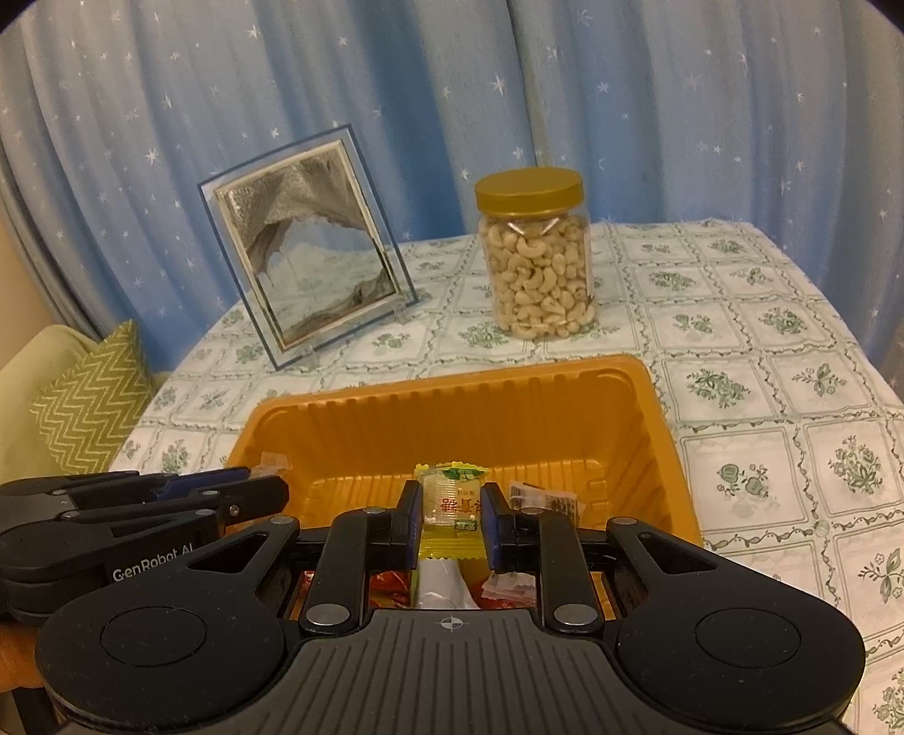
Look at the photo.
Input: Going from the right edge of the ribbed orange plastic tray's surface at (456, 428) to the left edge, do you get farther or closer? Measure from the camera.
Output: Farther
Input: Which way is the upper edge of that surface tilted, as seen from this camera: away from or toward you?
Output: Toward
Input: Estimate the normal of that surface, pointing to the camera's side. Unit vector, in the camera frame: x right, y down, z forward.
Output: (-0.14, 0.42, -0.89)
